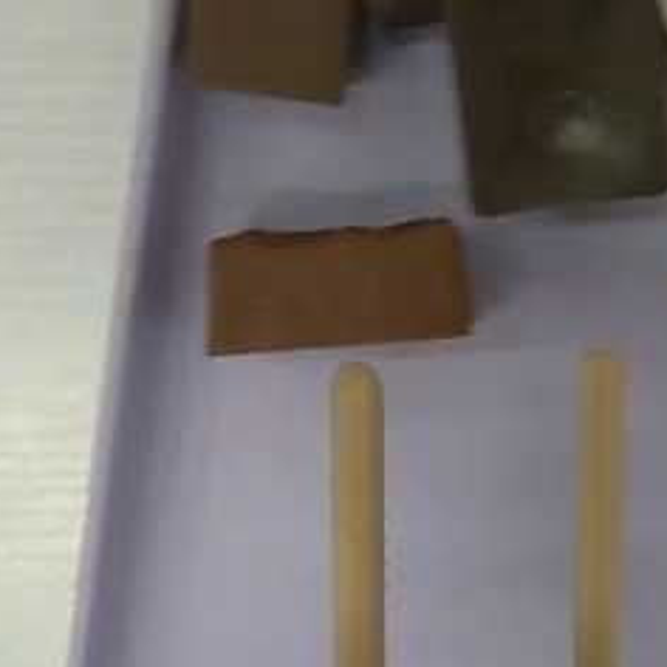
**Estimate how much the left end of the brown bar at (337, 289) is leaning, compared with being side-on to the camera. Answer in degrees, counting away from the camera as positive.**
7

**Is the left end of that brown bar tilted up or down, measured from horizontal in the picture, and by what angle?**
3 deg down.

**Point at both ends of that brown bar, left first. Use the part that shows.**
(201, 295) and (471, 283)

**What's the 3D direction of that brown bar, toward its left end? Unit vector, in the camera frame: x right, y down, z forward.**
(-0.99, 0.06, 0.12)

